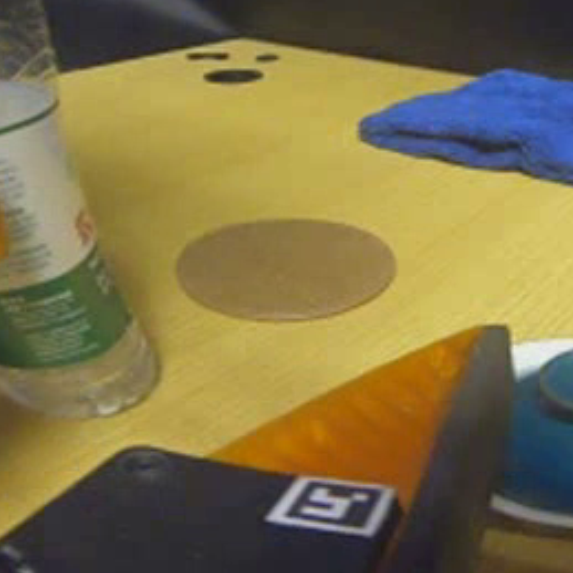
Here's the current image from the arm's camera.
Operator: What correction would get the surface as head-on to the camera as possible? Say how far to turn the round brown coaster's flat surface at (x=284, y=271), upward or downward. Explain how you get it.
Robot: Normal (right, down, forward): (-0.13, -0.81, -0.57)
Result: turn it 56° down
